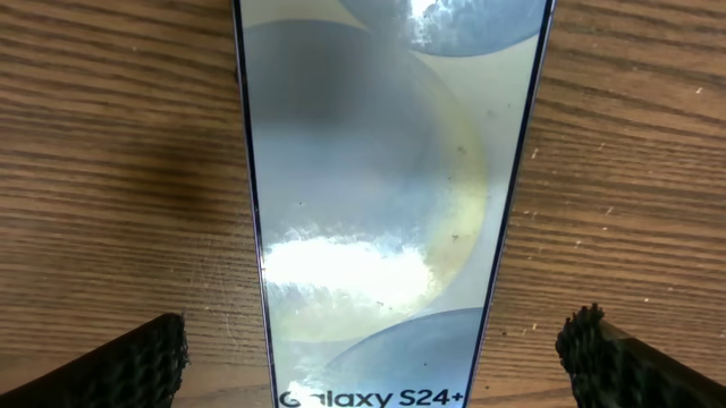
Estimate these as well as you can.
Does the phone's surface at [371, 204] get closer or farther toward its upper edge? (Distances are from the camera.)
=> Closer.
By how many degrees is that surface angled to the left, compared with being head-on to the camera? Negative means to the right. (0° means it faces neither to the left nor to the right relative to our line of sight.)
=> -4
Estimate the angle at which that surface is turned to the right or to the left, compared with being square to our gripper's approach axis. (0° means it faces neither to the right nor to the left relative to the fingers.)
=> 3° to the right.
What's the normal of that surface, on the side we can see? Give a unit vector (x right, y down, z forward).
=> [0.05, 0.41, -0.91]
